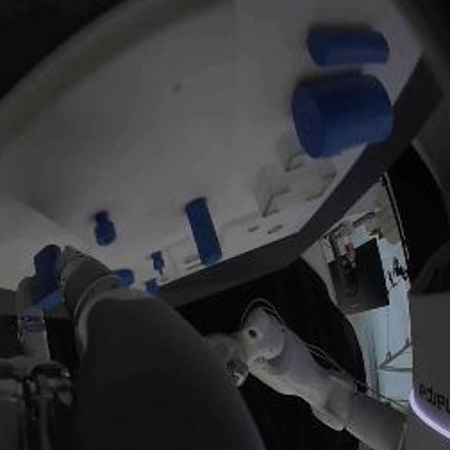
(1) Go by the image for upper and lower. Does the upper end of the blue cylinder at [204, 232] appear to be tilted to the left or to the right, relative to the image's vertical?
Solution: to the left
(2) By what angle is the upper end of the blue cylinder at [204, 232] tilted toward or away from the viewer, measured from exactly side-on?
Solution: 13° away from the viewer
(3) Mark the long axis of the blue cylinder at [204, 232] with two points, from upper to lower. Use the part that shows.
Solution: [193, 201] and [214, 263]
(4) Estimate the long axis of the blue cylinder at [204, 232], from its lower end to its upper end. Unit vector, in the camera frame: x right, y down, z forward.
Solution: [-0.38, -0.90, 0.22]
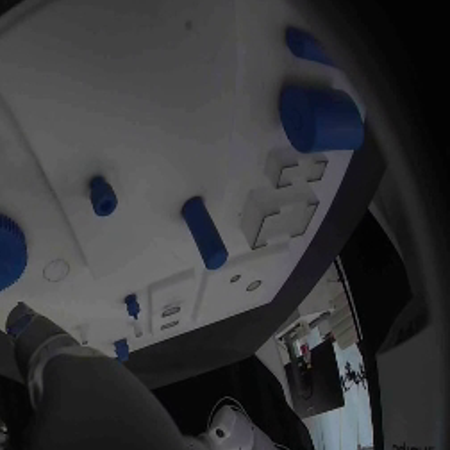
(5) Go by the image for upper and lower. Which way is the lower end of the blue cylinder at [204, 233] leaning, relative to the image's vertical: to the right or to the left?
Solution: to the right
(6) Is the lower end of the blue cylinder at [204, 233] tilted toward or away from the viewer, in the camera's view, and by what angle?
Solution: 25° toward the viewer
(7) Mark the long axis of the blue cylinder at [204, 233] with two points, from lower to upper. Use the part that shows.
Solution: [219, 267] and [188, 200]
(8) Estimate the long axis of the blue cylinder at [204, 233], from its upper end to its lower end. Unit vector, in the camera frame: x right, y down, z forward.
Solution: [0.46, 0.79, -0.41]
